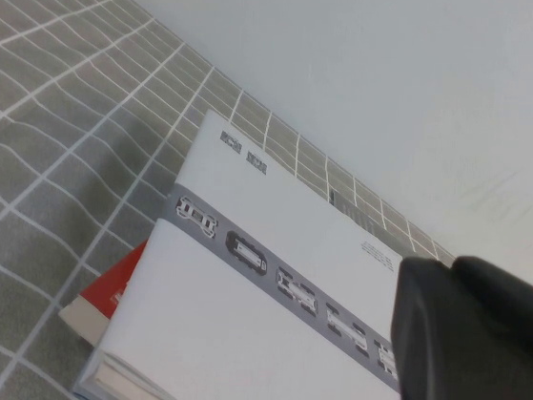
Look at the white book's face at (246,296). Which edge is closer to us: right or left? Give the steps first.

Normal (right, down, forward): [0.64, -0.67, -0.37]
Result: the left edge

